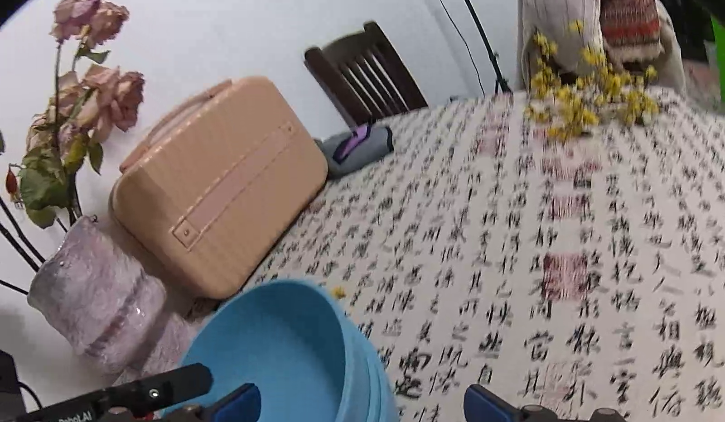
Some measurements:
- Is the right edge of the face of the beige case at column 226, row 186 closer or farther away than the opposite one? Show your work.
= Normal (right, down, forward): [0.76, -0.08, -0.65]
Result: farther away
